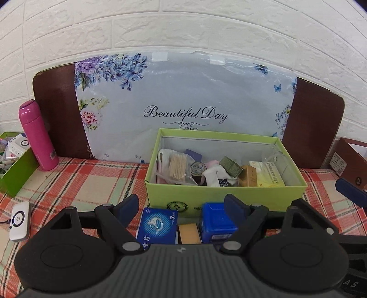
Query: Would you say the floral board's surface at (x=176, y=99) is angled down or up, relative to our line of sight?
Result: down
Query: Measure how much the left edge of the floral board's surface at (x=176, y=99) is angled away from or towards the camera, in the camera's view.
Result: 3° away
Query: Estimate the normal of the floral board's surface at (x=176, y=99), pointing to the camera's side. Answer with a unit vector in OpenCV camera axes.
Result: x=-0.01, y=0.55, z=-0.84
